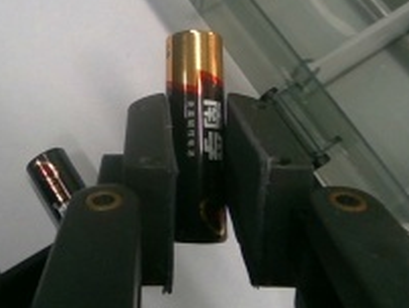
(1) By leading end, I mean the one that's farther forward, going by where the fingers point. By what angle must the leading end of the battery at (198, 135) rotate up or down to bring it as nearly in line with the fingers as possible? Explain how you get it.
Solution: Ends: upper (191, 30); lower (204, 242)
Axis, lower to upper (right, down, forward): [-0.06, -1.00, 0.00]
Fingers: [-0.11, -0.39, 0.91]
Result: Turn it down by 67 degrees.
